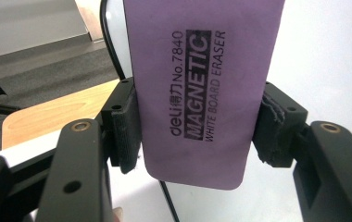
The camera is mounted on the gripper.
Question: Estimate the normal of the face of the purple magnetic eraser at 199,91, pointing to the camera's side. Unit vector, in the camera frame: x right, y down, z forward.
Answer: [-0.16, 0.44, -0.89]

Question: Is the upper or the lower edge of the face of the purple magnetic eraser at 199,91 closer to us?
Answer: the upper edge

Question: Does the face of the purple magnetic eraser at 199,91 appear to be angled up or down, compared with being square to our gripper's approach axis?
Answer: down

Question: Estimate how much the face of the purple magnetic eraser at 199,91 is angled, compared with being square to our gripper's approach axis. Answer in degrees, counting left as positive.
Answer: 8

